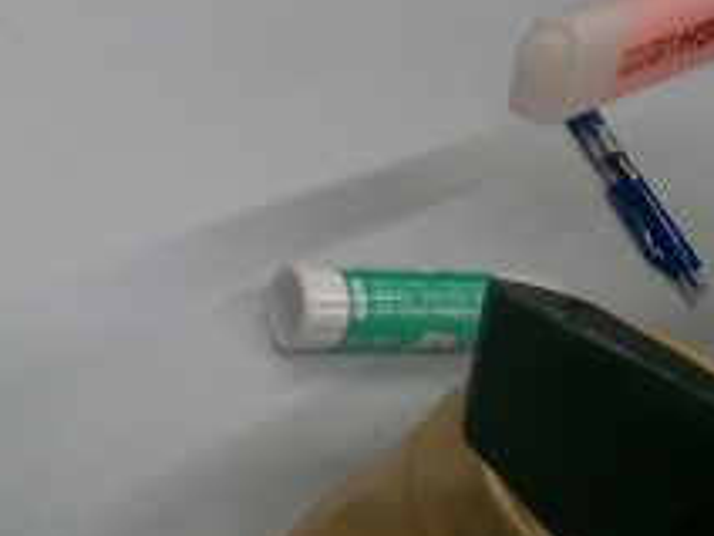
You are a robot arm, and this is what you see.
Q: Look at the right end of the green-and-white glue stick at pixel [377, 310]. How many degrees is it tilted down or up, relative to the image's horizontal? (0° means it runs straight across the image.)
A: down by 2 degrees
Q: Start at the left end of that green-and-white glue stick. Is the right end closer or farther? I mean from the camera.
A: farther
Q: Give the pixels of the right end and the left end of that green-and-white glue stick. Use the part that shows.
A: [492, 314] and [270, 308]
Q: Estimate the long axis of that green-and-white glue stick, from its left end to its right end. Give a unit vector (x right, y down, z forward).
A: x=0.85, y=0.05, z=0.52
